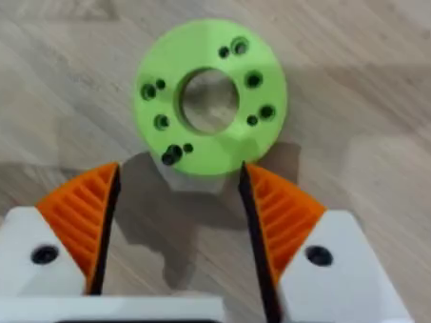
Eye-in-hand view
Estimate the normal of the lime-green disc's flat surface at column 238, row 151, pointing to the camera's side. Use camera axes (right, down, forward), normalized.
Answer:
(-0.10, 0.19, -0.98)
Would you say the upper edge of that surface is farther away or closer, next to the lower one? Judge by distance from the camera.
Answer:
closer
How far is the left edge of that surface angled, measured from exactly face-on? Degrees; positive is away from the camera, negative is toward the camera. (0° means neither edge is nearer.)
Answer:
2
